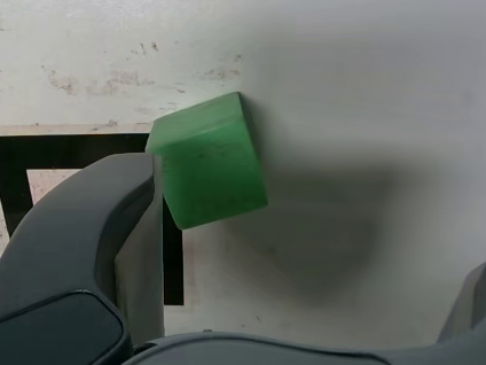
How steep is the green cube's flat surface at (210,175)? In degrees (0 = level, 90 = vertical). 2 deg
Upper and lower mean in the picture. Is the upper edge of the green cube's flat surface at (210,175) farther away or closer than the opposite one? Closer
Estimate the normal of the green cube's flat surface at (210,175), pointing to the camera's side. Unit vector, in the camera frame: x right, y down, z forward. (0.05, 0.43, -0.90)
